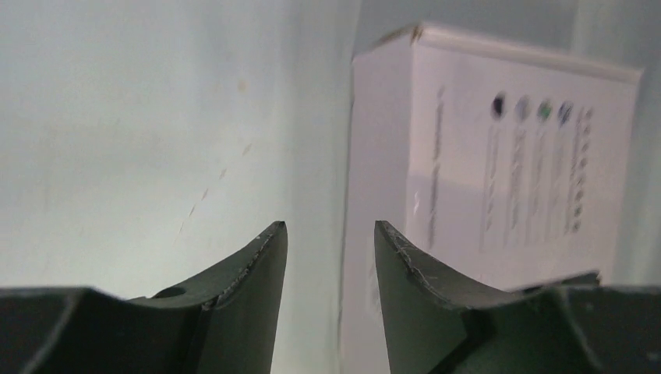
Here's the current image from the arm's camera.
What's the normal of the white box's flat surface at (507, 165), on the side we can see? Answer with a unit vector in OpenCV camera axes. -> (0.40, 0.12, -0.91)
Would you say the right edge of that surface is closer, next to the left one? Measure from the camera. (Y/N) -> N
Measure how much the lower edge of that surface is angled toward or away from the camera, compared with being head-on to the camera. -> away from the camera by 6 degrees
